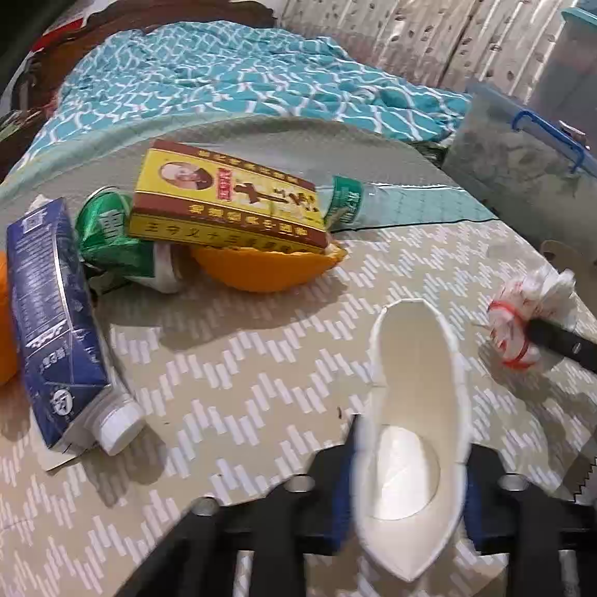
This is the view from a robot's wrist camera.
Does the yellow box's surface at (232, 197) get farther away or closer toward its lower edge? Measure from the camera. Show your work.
Normal (right, down, forward): x=0.50, y=-0.44, z=-0.74
Result: closer
